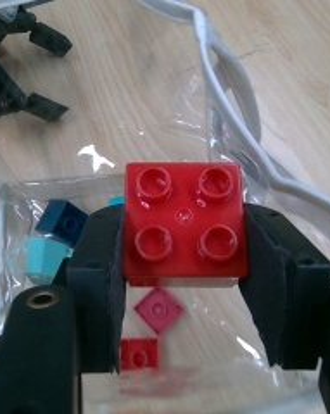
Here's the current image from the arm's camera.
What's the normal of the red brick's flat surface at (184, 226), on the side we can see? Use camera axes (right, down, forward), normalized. [0.03, -0.31, -0.95]
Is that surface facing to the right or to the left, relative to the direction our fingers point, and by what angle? 1 deg to the left
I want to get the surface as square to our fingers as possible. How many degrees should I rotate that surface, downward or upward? turn it 36 deg downward
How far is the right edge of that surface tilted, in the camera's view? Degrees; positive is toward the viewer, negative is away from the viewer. -5
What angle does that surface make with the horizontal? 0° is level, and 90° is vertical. 2 deg
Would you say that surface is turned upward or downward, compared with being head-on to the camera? upward
